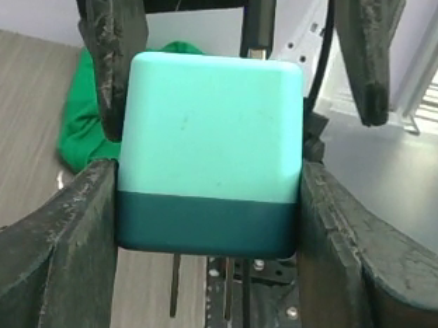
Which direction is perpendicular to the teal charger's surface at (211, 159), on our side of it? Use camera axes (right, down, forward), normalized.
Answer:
[0.00, -0.01, -1.00]
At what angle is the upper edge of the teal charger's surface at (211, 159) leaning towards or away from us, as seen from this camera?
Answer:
away from us by 1°
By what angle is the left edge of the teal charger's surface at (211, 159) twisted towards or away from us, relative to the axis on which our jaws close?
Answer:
0°
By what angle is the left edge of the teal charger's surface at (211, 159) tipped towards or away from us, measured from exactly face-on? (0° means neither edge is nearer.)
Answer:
away from us by 1°
